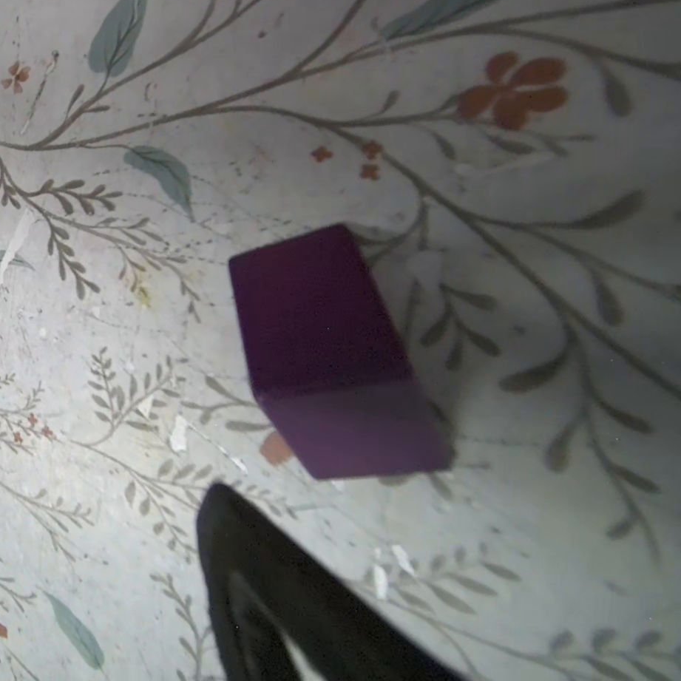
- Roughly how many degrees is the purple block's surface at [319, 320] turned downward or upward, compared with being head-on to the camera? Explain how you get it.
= Normal (right, down, forward): x=-0.21, y=-0.54, z=-0.81
Result: 35° up.
